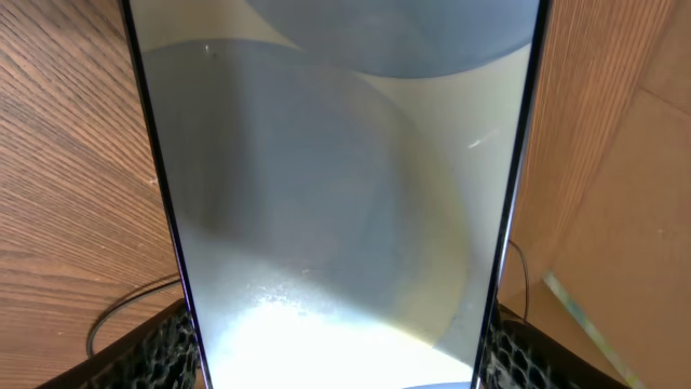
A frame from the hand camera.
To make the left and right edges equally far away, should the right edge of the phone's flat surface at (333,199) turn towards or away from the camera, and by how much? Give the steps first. Normal (right, down, forward): [0.00, 0.37, -0.93]
Result: turn it 2 degrees away from the camera
